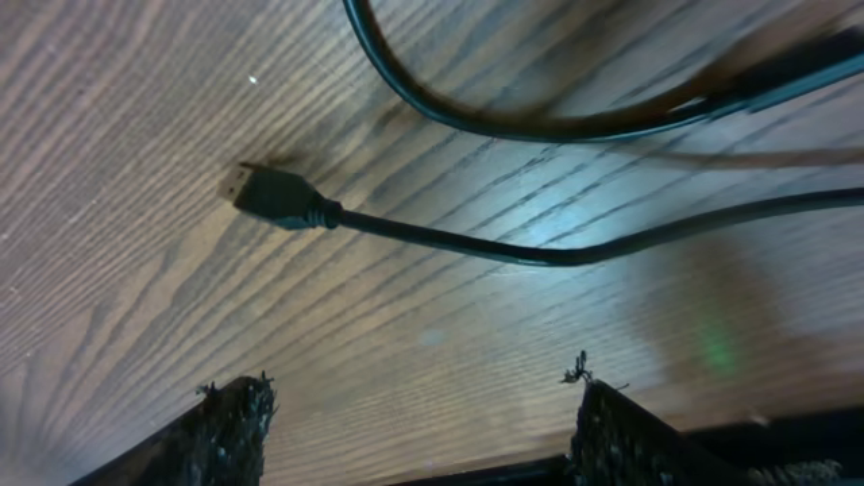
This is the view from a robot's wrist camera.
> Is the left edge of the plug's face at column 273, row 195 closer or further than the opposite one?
further
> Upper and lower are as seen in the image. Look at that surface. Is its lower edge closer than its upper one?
yes
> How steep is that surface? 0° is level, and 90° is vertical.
56°
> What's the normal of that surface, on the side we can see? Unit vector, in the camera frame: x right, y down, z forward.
[-0.29, -0.29, -0.91]
